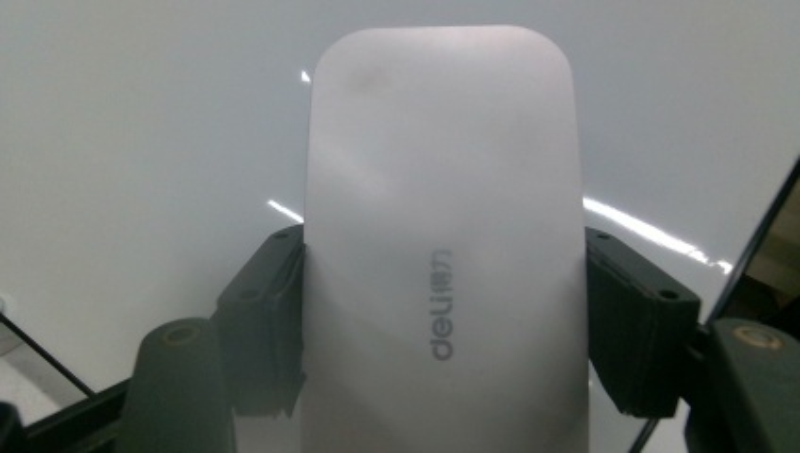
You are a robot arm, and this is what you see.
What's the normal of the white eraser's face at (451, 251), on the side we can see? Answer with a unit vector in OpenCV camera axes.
(-0.03, -0.15, -0.99)
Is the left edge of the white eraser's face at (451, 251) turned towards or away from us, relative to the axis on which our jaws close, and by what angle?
Away by 2 degrees
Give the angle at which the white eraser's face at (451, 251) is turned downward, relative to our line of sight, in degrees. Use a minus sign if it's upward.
-5
